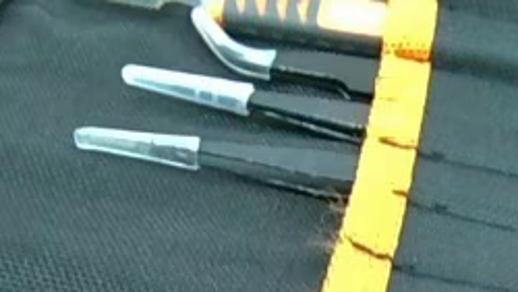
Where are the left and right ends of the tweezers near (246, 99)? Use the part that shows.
(122, 73) and (366, 124)
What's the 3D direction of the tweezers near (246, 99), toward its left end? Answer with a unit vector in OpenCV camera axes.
x=-0.96, y=-0.19, z=0.23
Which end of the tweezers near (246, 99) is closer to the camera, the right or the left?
The right end.
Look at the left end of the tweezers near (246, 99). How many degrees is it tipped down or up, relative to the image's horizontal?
12° up.
